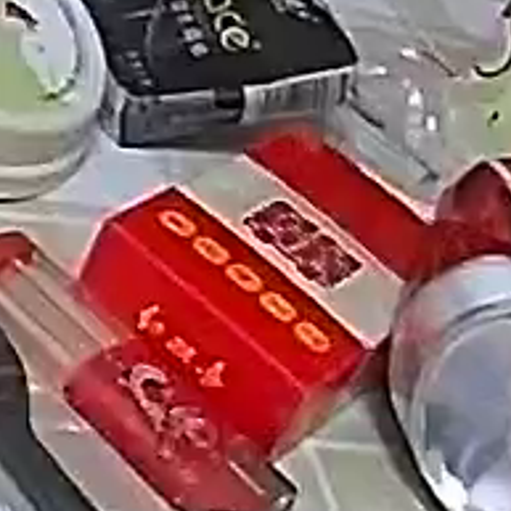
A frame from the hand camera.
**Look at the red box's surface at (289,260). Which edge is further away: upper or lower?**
upper

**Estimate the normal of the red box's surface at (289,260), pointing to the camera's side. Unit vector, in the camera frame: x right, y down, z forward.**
[0.43, -0.74, -0.52]

